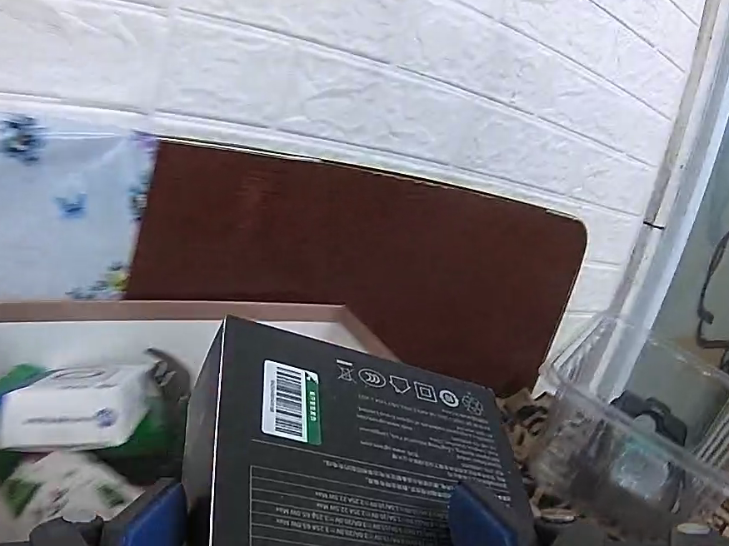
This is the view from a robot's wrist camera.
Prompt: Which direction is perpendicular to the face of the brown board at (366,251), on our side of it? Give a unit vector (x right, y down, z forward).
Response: (0.52, 0.36, -0.77)

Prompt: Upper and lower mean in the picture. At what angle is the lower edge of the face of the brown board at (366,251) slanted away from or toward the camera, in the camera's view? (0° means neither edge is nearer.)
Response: 23° away

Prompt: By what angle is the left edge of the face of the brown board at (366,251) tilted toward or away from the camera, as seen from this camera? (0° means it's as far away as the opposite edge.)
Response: 34° toward

